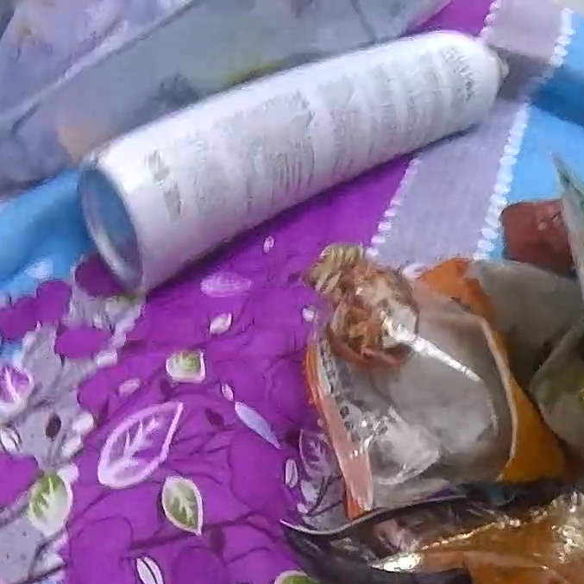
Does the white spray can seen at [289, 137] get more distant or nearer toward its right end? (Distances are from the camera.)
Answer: More distant
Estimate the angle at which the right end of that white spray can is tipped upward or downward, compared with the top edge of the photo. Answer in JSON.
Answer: {"direction": "up", "degrees": 24}
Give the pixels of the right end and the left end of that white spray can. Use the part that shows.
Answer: [501, 63] and [94, 246]
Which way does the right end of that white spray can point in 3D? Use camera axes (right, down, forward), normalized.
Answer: (0.73, -0.48, 0.49)
